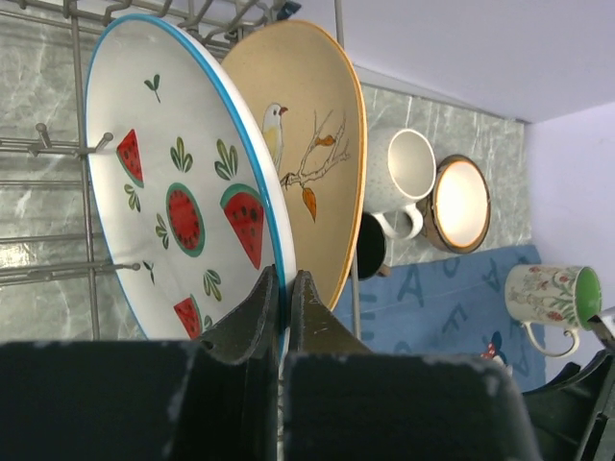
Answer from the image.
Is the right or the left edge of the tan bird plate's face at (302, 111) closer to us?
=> the right edge
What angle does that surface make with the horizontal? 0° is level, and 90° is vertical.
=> 79°
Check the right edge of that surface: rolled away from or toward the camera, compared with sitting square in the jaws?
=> toward the camera
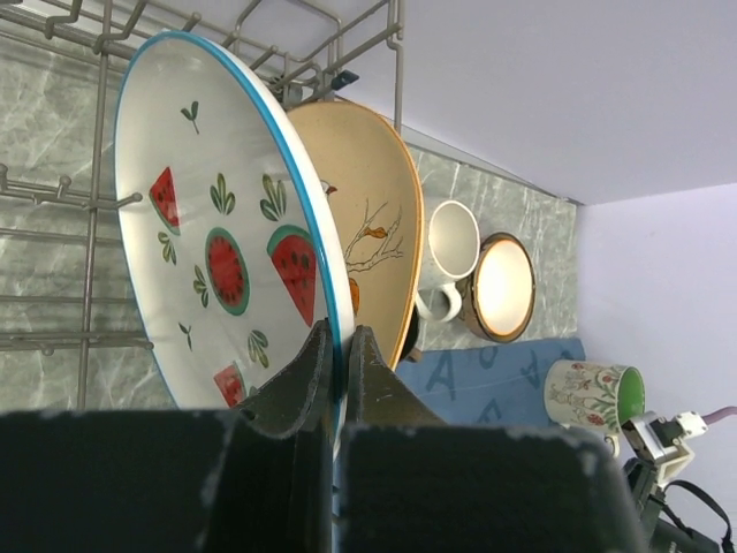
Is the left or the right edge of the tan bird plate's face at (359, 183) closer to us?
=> the right edge
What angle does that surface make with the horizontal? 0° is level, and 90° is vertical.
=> 79°
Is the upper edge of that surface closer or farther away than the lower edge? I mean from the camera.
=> farther away
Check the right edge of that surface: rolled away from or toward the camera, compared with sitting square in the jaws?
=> toward the camera
